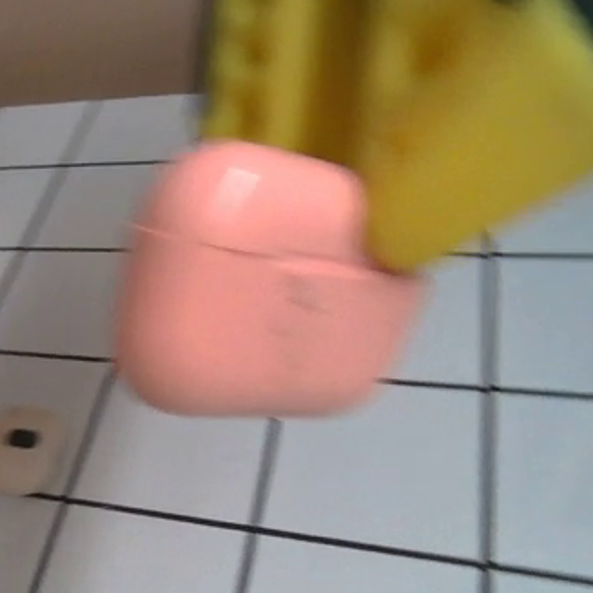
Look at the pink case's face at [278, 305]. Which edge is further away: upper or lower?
the lower edge
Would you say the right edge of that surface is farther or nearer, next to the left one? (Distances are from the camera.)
farther
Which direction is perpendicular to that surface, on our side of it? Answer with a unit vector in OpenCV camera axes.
[0.57, 0.26, -0.78]
